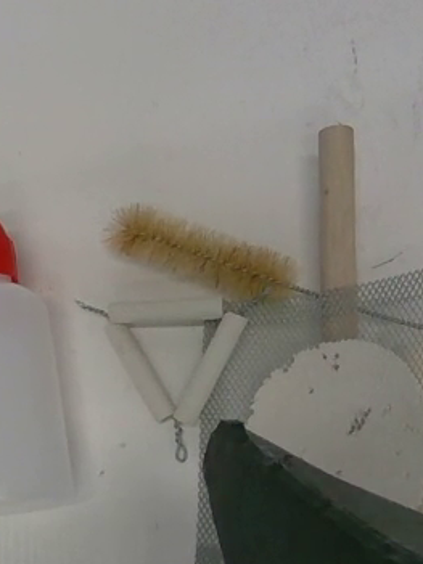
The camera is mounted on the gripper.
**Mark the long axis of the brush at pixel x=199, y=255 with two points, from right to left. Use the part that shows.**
x=292, y=287 and x=111, y=224

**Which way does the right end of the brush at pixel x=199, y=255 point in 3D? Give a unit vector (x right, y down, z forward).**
[0.89, 0.35, -0.28]

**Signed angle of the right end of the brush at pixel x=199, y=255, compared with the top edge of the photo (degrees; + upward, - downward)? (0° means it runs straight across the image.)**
-19

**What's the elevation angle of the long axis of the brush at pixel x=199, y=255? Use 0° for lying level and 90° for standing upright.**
1°

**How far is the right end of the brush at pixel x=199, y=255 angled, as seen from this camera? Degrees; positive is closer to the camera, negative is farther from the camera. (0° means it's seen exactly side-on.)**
18

